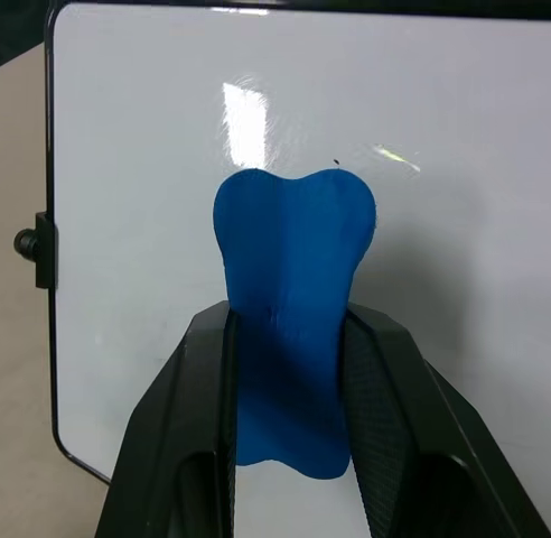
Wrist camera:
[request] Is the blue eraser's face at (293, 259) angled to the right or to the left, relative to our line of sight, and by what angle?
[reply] Left by 8°.
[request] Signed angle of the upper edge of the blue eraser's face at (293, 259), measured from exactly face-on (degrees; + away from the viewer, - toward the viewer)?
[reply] 1
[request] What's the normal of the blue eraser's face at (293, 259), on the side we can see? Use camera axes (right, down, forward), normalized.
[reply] x=-0.18, y=0.01, z=-0.98
